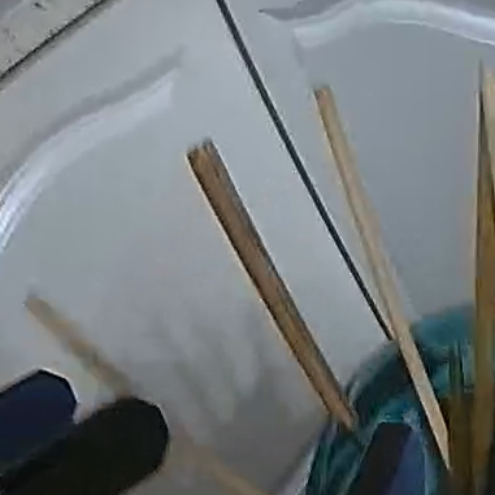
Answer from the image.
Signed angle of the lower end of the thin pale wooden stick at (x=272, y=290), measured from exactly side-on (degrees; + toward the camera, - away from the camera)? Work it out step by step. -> Ends: lower (x=352, y=430); upper (x=198, y=146)
Axis, upper to lower (right, down, forward): [0.47, 0.88, 0.09]
Result: -9
